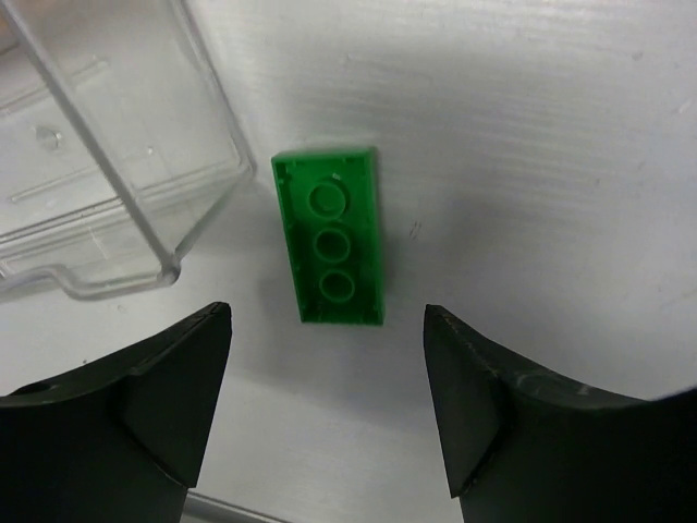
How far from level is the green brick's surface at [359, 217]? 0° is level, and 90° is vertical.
1°.
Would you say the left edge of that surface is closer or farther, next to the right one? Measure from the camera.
Farther.
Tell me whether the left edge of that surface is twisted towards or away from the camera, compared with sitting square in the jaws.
Away.
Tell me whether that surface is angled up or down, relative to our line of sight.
Down.
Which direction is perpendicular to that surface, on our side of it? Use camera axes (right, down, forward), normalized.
x=-0.19, y=0.44, z=-0.88
